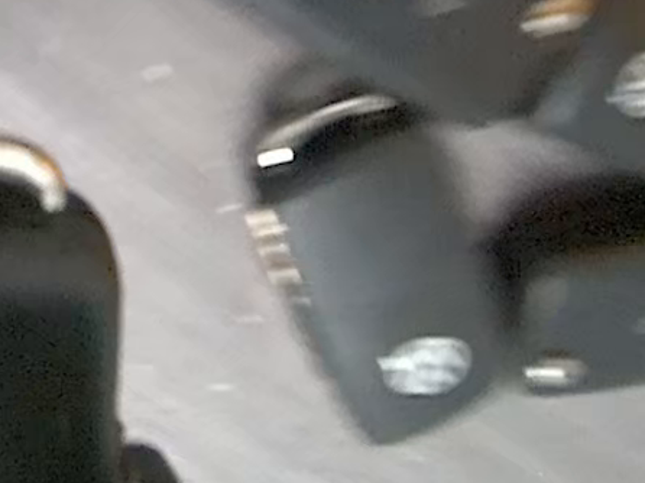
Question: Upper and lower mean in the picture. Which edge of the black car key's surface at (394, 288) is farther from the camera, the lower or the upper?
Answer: lower

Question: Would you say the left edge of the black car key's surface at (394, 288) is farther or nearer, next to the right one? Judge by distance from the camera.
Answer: nearer

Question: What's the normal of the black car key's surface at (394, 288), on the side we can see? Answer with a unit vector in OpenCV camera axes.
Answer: x=0.41, y=0.49, z=-0.77

